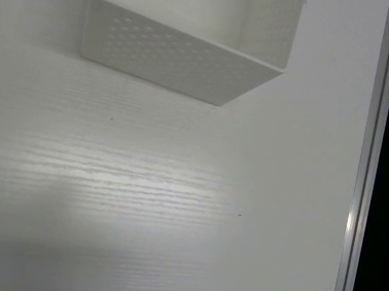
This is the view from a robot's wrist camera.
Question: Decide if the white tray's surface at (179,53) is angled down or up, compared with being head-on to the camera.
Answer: Down.

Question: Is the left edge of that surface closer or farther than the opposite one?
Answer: Farther.

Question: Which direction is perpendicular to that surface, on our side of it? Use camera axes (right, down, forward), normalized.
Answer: (-0.24, 0.95, -0.19)

